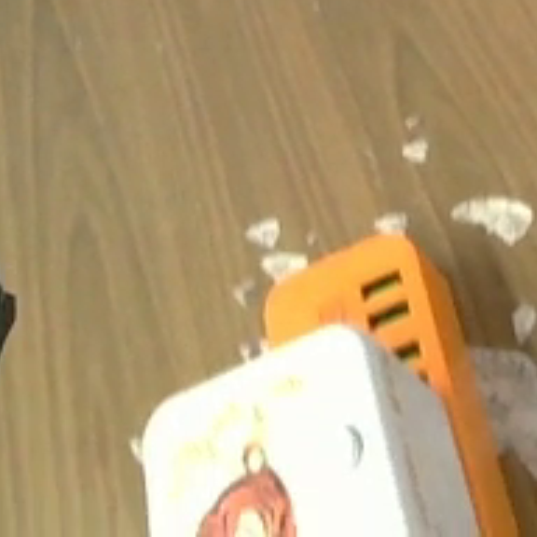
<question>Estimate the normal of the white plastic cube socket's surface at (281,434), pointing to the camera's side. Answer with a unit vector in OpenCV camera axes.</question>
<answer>x=-0.43, y=-0.37, z=-0.82</answer>
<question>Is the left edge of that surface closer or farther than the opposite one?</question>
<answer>farther</answer>
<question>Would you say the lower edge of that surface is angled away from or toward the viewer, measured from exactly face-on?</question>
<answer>toward</answer>
